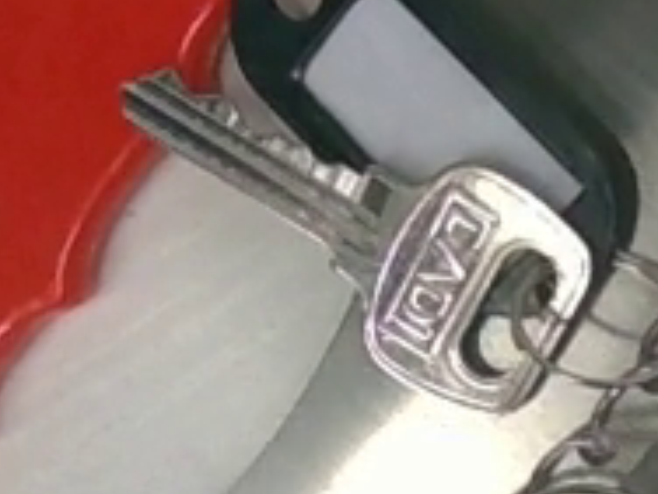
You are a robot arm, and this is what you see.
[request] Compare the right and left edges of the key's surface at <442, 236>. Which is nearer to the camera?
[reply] the right edge
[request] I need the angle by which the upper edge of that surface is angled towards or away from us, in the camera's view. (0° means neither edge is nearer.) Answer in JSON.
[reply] {"direction": "towards", "degrees": 6}
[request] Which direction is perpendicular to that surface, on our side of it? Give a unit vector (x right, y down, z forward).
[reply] (-0.40, 0.11, -0.91)
